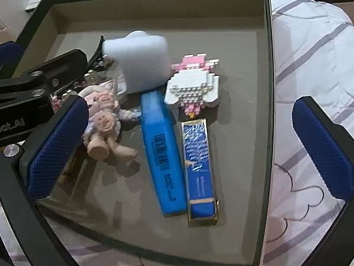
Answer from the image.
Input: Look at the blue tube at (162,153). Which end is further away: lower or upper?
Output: upper
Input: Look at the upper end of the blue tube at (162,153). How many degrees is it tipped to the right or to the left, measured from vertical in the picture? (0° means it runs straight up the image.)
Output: 12° left
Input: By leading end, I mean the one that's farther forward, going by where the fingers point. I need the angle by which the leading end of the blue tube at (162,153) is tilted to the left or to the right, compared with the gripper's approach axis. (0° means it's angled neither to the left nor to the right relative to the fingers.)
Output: 16° left
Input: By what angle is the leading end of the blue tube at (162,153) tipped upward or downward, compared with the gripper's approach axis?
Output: 37° up
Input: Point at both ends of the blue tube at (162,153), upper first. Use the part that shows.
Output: (151,91) and (176,214)
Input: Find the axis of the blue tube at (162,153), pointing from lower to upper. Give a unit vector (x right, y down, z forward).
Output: [-0.20, -0.95, 0.24]
